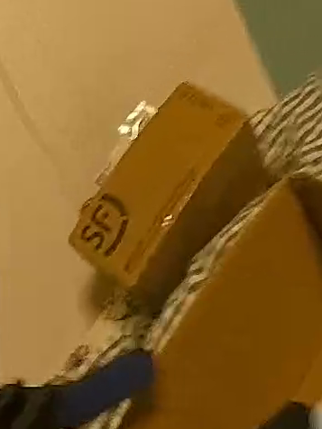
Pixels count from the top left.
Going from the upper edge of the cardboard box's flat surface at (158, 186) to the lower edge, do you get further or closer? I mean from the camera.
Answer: closer
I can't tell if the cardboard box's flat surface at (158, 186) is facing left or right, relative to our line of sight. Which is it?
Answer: left
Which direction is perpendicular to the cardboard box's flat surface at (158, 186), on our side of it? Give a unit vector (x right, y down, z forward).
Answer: x=-0.32, y=-0.40, z=-0.86
